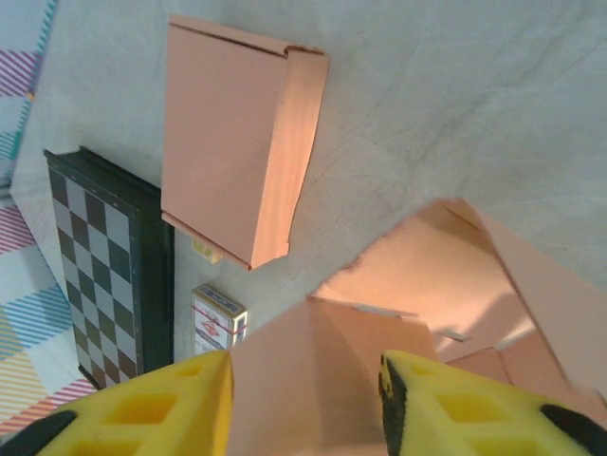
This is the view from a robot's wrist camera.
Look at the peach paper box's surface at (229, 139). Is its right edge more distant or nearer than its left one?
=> nearer
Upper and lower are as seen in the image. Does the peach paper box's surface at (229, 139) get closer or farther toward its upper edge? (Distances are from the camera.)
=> closer
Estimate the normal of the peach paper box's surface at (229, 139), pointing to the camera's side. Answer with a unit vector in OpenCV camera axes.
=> (-0.55, 0.30, -0.78)
